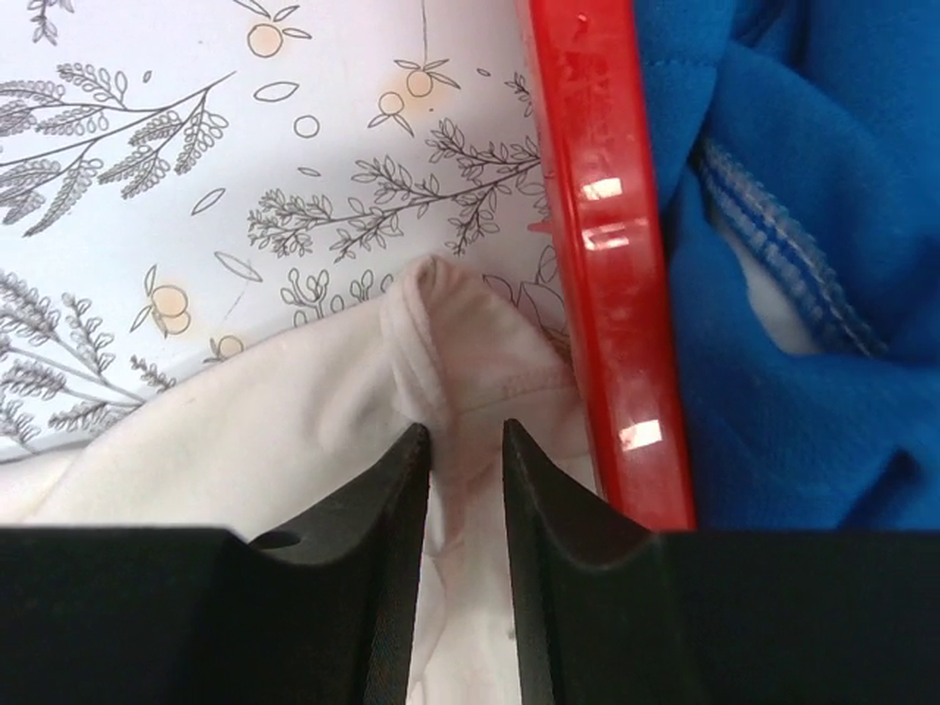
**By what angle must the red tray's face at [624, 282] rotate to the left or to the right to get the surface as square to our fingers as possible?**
turn it right by 3°

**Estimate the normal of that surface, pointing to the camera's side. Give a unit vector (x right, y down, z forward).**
(-0.05, 0.24, -0.97)

